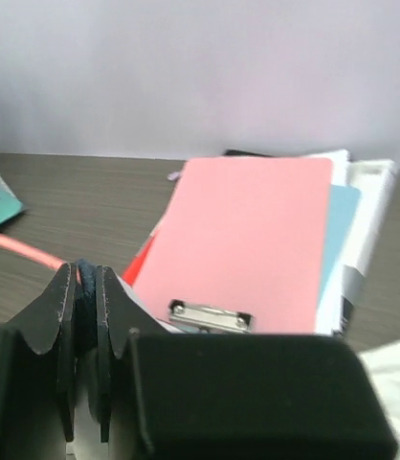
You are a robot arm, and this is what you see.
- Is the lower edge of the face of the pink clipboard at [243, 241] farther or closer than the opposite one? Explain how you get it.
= Normal (right, down, forward): (-0.17, -0.66, -0.73)
Result: closer
